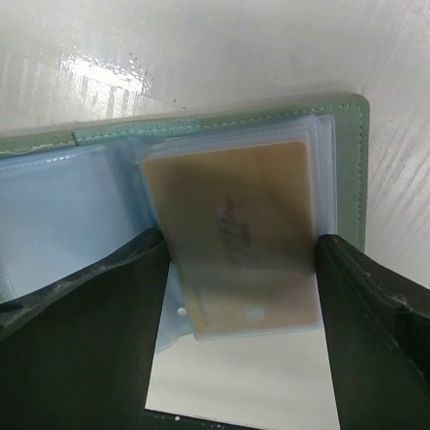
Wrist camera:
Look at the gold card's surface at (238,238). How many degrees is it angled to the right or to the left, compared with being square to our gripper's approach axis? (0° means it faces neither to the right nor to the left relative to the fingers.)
2 degrees right
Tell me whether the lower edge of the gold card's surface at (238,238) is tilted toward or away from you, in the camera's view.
away
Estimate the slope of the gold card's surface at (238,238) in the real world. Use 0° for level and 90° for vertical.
2 degrees
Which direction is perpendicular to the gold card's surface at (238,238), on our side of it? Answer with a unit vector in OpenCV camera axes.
(-0.05, 0.54, -0.84)
